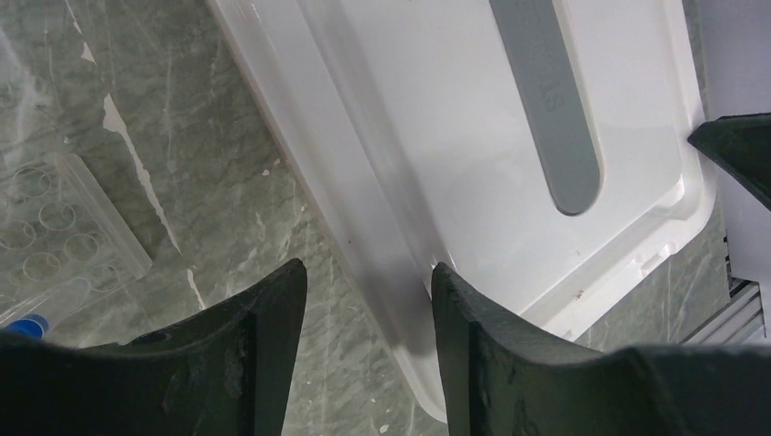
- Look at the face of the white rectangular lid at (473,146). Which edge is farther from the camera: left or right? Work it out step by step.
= Normal (right, down, forward): [0.40, 0.07, -0.91]
Result: the right edge
